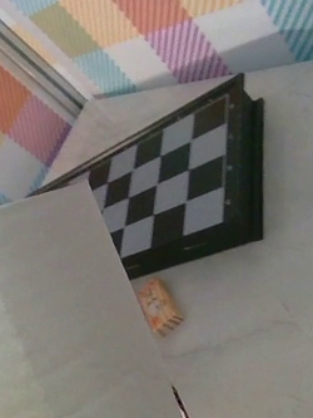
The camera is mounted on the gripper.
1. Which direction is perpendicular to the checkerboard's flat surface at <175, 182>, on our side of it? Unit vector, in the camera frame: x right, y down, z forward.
(-0.61, -0.52, -0.60)
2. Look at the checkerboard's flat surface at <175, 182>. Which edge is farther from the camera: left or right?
Left
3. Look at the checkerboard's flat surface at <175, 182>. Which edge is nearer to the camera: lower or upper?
Lower
